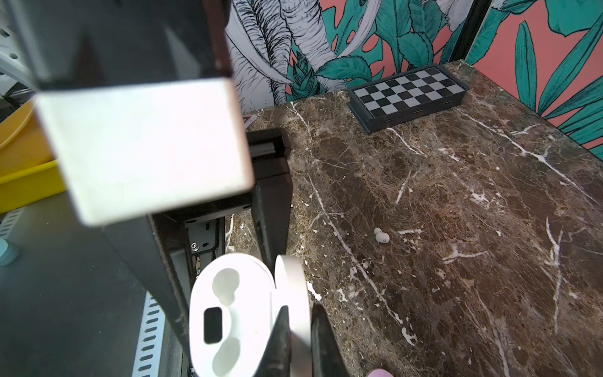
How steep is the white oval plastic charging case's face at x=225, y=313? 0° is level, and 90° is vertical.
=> 32 degrees
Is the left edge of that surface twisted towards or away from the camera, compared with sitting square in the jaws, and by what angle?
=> towards by 20 degrees
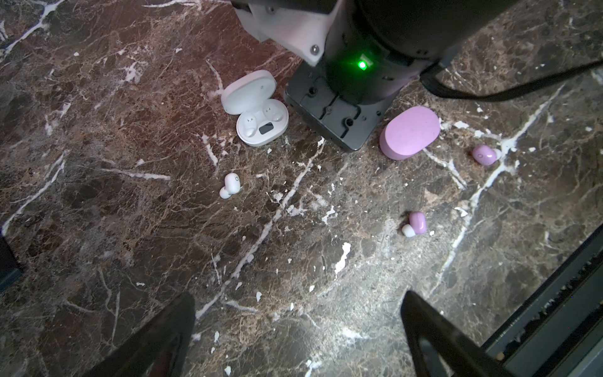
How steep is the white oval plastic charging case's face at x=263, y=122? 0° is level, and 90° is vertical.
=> 2 degrees
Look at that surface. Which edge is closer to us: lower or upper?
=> lower
